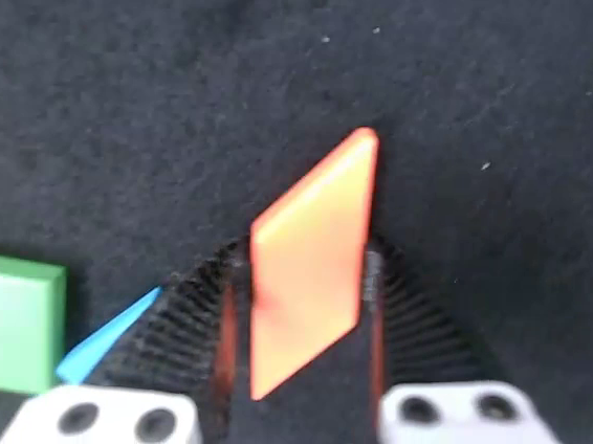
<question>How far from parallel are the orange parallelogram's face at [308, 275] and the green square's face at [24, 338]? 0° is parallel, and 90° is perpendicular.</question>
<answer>6°.</answer>
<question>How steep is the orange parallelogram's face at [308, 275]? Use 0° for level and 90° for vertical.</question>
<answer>6°.</answer>
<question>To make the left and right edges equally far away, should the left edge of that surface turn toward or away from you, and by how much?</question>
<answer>Turn it away from me by 6°.</answer>
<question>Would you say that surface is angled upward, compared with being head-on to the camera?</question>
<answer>No.</answer>
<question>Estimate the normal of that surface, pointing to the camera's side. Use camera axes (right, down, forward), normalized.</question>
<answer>[0.07, 0.47, -0.88]</answer>
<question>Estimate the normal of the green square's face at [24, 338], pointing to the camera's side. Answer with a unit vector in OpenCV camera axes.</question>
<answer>[0.00, 0.39, -0.92]</answer>
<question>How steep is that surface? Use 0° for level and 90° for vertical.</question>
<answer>1°.</answer>
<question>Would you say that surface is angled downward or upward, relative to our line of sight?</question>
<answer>Downward.</answer>
